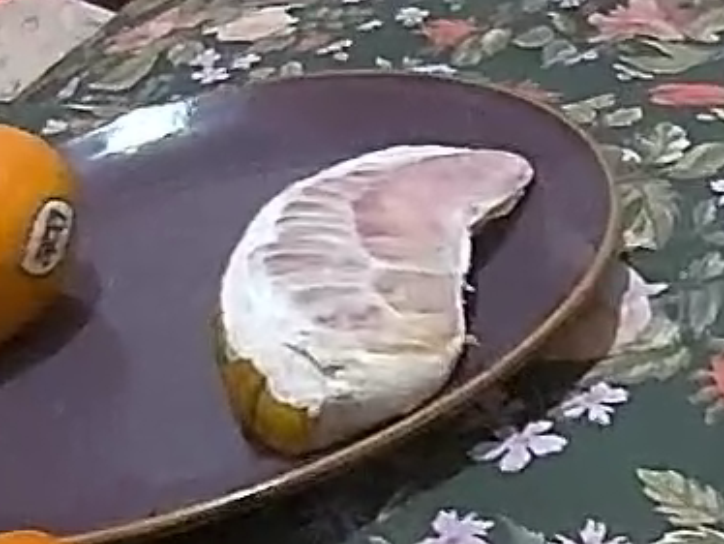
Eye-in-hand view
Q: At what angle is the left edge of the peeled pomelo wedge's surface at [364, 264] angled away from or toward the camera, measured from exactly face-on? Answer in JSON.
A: {"direction": "toward", "degrees": 7}
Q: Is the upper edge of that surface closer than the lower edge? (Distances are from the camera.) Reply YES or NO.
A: NO
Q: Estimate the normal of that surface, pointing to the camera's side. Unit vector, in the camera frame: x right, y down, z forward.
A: [0.06, -0.87, -0.50]
